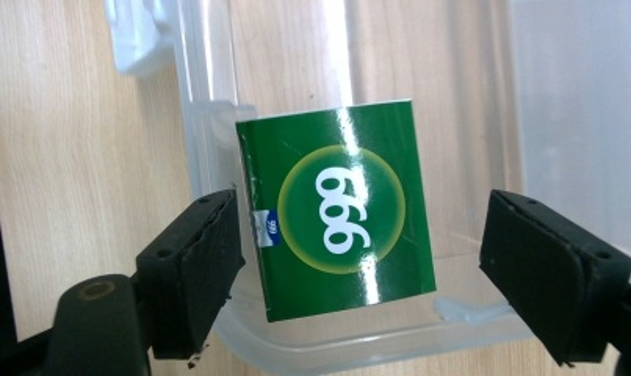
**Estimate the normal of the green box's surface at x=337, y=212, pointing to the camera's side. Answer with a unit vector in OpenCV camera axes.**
[0.06, 0.02, -1.00]

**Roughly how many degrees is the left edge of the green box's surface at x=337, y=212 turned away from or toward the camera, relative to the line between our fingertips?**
toward by 6°

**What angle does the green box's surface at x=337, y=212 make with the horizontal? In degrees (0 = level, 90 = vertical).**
1°

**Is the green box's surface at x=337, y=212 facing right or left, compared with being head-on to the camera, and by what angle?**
right by 7°

